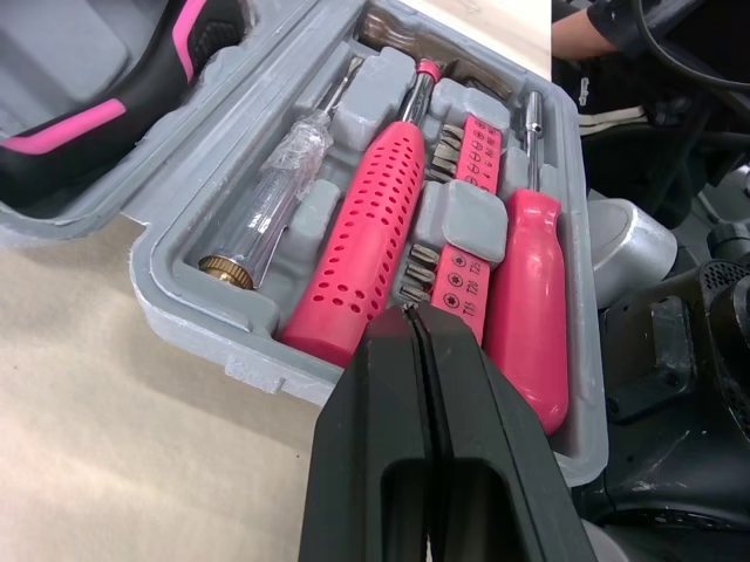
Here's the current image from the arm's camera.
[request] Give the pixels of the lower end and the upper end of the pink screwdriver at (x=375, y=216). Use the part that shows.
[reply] (x=323, y=359) and (x=431, y=61)
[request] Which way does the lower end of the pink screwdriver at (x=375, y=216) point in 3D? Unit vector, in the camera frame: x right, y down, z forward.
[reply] [-0.23, 0.73, -0.64]
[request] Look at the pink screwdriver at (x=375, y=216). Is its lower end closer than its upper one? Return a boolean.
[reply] true
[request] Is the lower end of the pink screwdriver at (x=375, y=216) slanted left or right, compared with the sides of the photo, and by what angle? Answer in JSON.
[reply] {"direction": "left", "degrees": 20}
